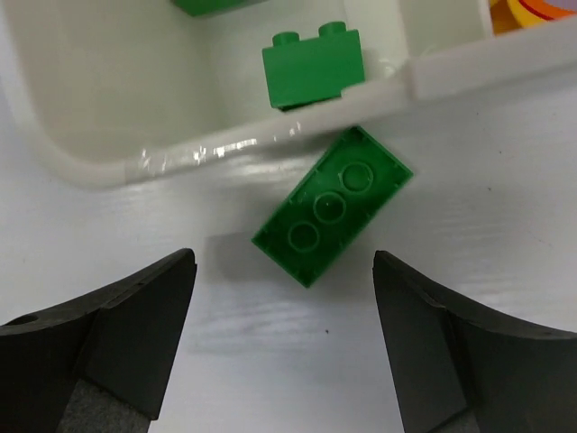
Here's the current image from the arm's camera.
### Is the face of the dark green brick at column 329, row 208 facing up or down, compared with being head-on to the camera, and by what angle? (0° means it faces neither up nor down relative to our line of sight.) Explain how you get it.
Normal (right, down, forward): (-0.11, 0.14, -0.98)
Result: down by 7°

